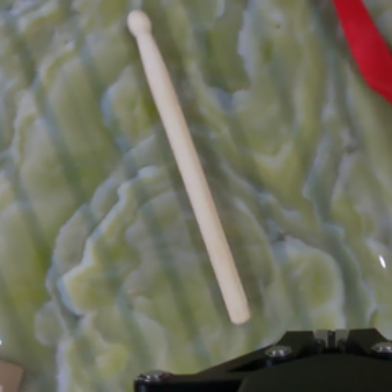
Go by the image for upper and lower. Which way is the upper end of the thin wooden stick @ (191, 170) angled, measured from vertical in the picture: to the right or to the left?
To the left.
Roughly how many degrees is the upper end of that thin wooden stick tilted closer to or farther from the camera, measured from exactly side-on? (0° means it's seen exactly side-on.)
3 degrees closer to the camera.
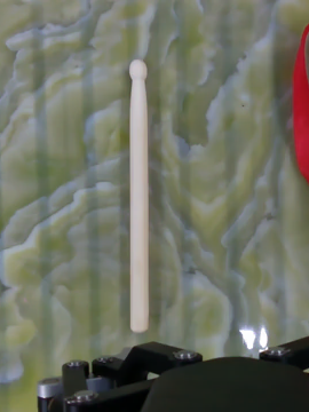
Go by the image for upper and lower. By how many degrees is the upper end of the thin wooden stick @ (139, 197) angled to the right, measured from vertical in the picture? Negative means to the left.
0
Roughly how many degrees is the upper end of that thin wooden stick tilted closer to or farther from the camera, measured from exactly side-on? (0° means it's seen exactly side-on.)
0 degrees.
